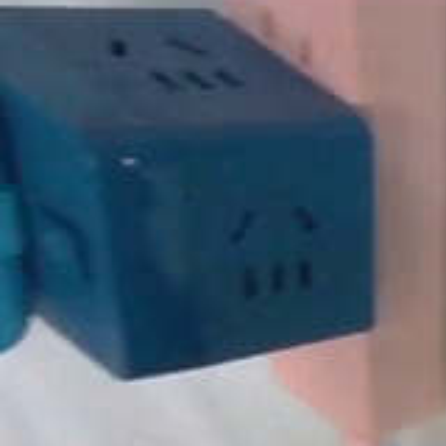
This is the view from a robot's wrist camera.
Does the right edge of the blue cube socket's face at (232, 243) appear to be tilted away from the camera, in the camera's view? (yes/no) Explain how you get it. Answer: Normal (right, down, forward): x=0.50, y=0.41, z=-0.76
Result: yes
